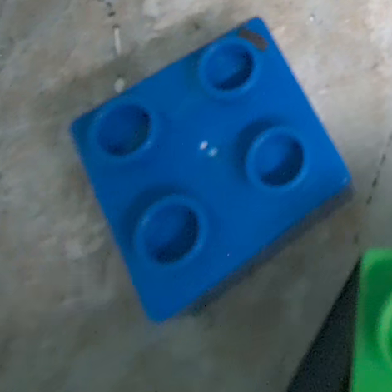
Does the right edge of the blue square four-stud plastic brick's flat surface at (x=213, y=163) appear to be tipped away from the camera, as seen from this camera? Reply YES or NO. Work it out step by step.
Normal (right, down, forward): (-0.27, -0.13, -0.95)
Result: NO
